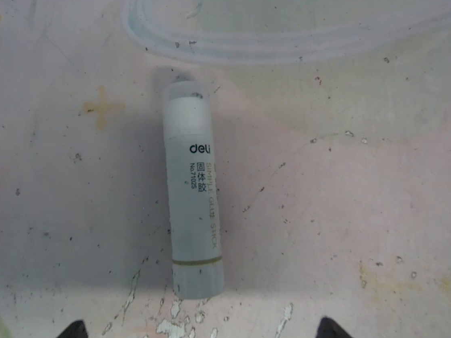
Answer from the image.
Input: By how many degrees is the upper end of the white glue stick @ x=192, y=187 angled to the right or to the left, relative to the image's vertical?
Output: 4 deg to the left
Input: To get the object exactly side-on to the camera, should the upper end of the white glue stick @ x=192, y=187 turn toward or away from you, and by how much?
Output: Turn it 4 deg toward me
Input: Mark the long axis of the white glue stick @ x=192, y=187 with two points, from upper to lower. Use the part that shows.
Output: x=185, y=80 and x=199, y=298
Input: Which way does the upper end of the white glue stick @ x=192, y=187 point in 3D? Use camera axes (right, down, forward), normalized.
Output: [-0.09, -0.99, 0.11]
